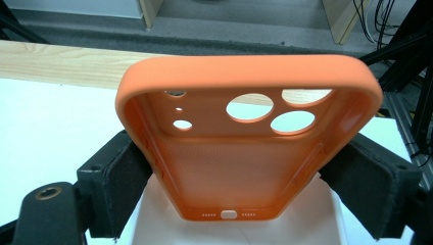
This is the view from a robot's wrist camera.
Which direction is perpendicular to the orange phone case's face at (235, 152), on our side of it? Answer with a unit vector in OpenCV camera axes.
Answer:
(-0.01, 0.77, -0.64)
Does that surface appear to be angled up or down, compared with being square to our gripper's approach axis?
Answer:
down
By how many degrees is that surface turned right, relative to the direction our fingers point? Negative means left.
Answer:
-1
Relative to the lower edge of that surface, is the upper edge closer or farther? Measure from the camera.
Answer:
closer
